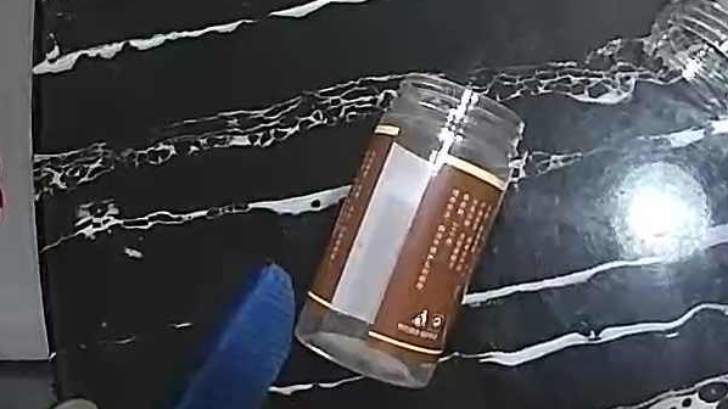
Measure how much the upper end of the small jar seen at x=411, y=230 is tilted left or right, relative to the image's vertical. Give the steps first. Ends: upper x=464, y=86; lower x=361, y=374
Result: Right by 19°
